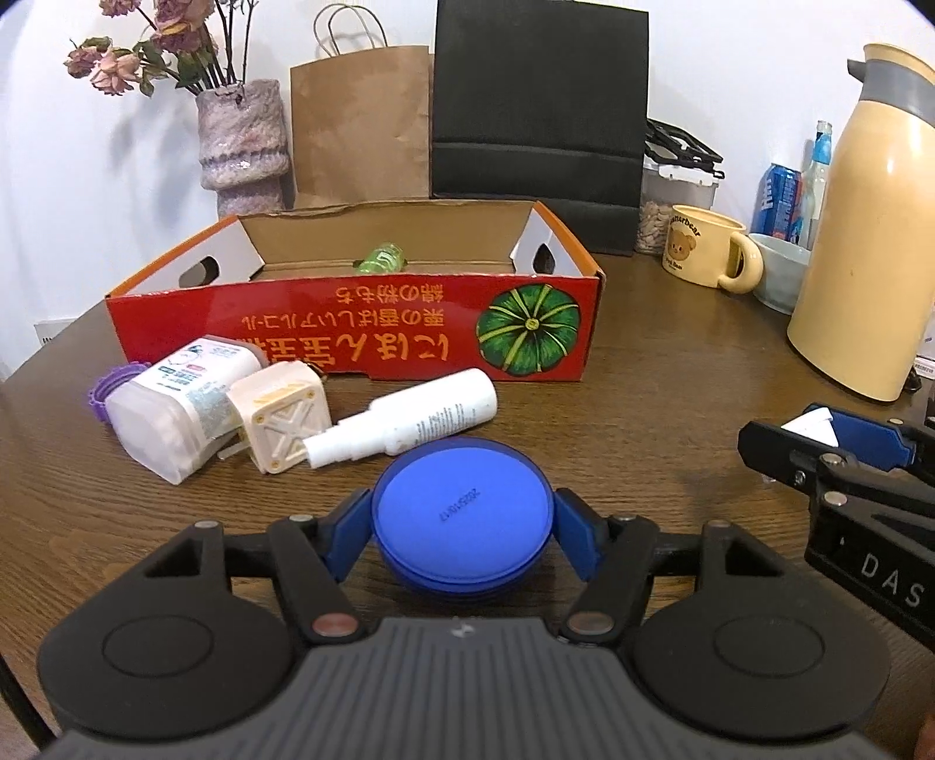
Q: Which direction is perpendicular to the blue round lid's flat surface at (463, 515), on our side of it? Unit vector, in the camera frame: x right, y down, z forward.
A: [0.00, -0.77, -0.64]
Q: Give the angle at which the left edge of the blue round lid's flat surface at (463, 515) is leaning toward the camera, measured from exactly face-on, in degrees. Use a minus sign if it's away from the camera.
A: -1
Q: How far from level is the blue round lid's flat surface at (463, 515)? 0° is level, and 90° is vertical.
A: 6 degrees
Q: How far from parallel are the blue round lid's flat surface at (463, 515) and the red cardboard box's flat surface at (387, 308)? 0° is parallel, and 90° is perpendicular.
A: 87 degrees
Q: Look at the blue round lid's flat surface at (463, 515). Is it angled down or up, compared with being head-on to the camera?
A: Up
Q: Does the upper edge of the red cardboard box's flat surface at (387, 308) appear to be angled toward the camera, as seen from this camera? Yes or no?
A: Yes
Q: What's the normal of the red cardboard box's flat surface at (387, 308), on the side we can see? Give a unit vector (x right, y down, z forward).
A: [0.02, 0.59, -0.80]
